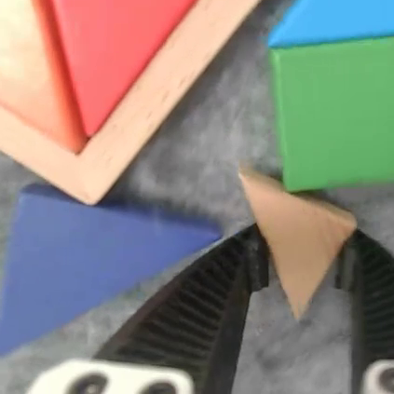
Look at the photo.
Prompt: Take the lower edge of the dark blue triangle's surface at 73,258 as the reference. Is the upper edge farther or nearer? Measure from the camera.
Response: nearer

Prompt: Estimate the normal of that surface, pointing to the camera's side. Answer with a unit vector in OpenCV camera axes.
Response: [-0.07, 0.43, -0.90]

